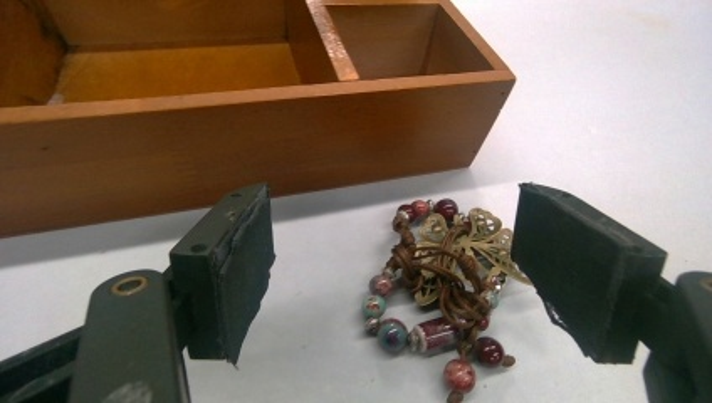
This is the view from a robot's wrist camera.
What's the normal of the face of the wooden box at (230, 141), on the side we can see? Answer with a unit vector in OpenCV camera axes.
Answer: [0.27, 0.78, -0.56]
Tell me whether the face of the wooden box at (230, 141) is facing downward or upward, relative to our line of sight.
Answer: down
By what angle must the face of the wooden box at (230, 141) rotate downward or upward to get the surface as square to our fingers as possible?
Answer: turn it up by 37°
